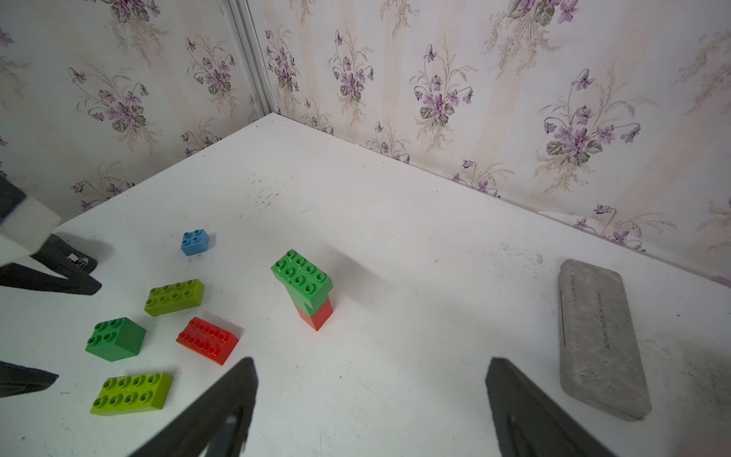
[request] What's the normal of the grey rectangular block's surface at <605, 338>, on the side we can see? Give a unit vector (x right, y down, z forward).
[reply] (-0.02, -0.67, -0.75)
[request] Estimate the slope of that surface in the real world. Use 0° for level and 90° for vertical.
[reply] 2 deg
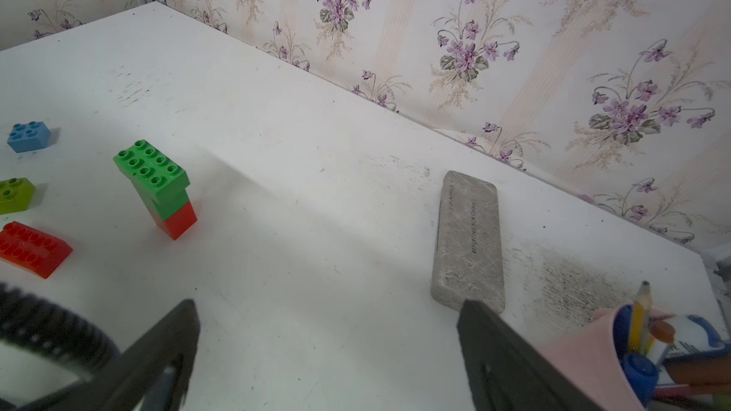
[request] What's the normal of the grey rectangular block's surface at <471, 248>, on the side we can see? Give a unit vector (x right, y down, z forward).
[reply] (0.23, -0.56, -0.80)
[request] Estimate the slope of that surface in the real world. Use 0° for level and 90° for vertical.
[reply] 1 deg
